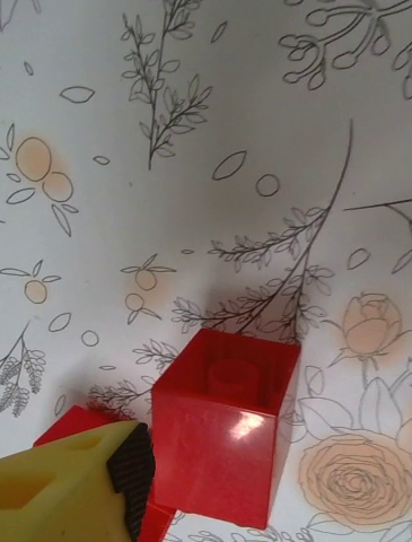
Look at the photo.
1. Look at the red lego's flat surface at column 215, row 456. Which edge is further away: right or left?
left
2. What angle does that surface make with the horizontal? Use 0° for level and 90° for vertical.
1 degree
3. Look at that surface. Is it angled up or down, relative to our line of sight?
down
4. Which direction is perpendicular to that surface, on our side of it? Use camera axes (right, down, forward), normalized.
[-0.38, 0.33, -0.86]
